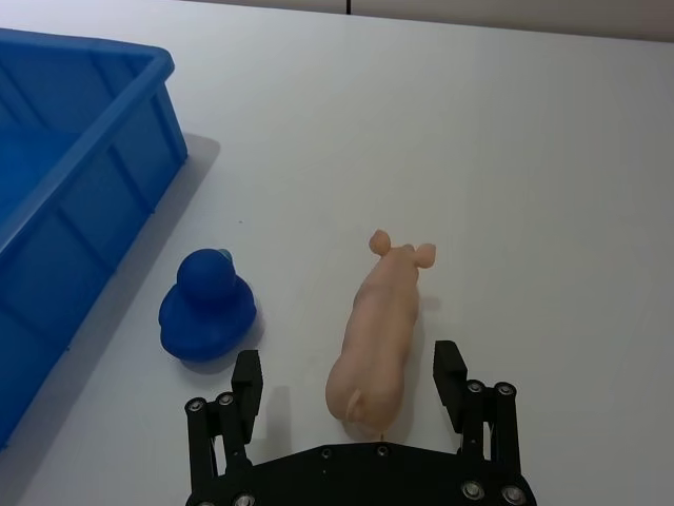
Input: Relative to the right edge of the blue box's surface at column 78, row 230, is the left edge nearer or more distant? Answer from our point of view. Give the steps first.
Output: Normal (right, down, forward): (0.97, 0.22, -0.05)
Result: Nearer
